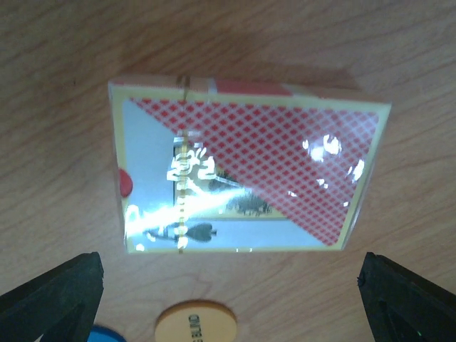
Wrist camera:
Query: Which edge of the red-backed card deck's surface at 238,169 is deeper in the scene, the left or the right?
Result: Right.
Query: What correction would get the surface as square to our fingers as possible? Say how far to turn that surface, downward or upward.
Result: Turn it 1° up.
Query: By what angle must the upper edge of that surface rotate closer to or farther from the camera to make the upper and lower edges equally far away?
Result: Turn it 26° farther from the camera.
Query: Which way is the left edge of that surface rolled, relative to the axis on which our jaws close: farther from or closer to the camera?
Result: Closer.
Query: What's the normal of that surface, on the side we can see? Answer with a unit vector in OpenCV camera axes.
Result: x=0.12, y=0.44, z=-0.89
